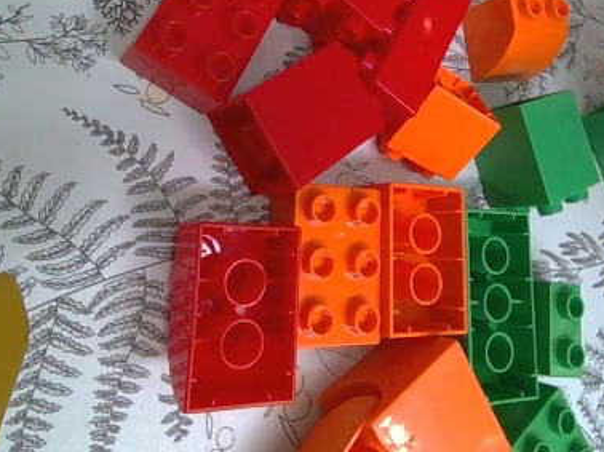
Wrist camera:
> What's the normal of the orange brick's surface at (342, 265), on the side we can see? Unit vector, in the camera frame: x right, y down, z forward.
x=0.46, y=-0.01, z=-0.89
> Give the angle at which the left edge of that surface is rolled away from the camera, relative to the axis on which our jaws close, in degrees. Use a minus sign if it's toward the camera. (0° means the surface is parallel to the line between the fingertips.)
-30
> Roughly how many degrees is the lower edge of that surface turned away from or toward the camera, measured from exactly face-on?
Away by 3 degrees.
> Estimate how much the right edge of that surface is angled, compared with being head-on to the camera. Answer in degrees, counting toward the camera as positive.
-31
